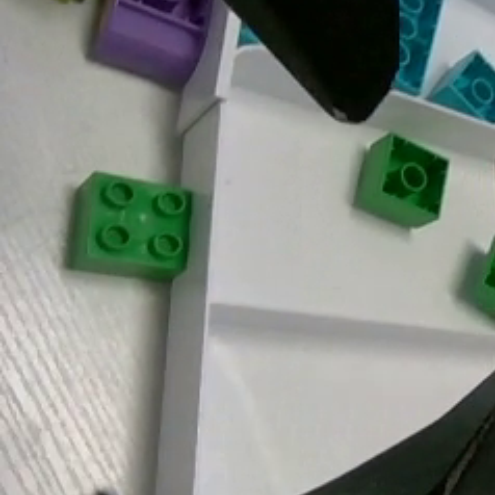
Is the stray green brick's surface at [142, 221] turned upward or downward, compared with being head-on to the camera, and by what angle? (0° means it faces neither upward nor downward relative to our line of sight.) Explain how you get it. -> Normal (right, down, forward): x=0.37, y=-0.25, z=-0.90
Result: Up by 16°
